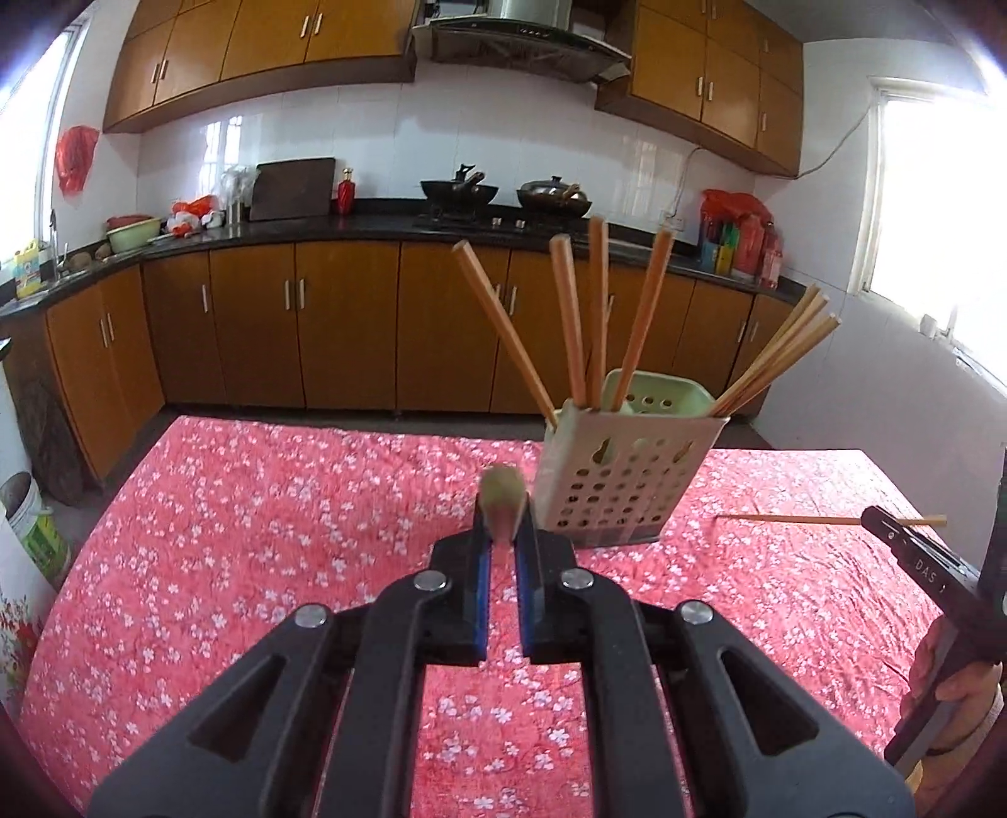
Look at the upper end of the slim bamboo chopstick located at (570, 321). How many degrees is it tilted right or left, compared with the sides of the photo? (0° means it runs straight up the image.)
left by 7°
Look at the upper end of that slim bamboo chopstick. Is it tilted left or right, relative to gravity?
left
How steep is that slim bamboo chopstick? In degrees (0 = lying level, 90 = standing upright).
59°
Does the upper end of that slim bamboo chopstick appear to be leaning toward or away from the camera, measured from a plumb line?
toward the camera
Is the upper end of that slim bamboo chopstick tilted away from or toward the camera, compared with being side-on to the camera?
toward the camera
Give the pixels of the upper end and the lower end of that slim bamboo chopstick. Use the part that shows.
(558, 234) and (580, 408)
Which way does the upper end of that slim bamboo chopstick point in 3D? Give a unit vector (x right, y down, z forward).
[-0.21, -0.57, -0.80]
